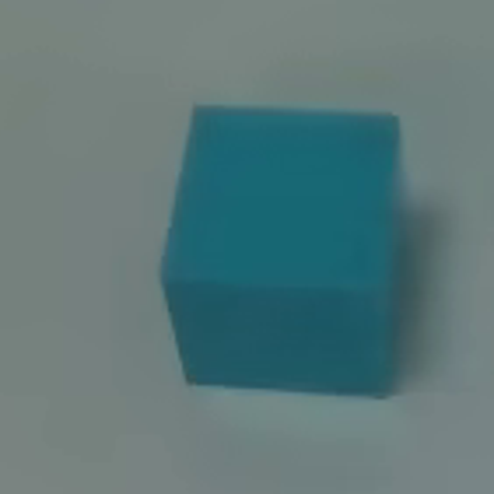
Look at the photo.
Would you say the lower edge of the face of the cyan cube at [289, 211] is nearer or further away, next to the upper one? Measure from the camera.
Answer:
Nearer.
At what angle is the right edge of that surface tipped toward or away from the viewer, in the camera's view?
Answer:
Toward the viewer by 5 degrees.
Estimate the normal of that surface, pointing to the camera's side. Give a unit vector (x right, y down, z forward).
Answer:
(-0.09, -0.54, -0.84)
